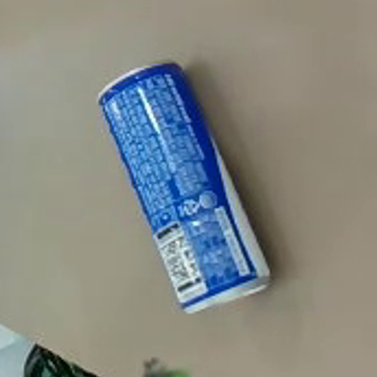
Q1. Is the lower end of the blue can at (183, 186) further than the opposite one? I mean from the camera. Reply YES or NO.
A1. NO

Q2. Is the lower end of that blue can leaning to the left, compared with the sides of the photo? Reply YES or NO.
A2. NO

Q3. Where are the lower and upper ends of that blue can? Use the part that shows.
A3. (228, 304) and (135, 70)

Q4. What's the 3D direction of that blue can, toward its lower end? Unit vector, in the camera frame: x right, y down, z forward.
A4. (0.37, 0.91, -0.18)

